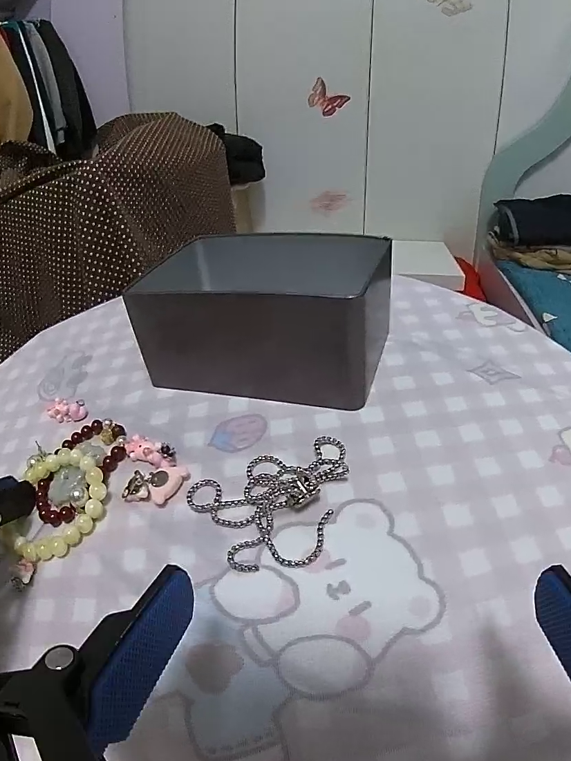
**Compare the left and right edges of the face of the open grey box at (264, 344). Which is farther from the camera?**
left

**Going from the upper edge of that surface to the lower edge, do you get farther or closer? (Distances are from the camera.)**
farther

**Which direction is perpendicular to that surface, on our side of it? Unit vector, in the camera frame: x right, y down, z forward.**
(-0.34, 0.60, -0.73)

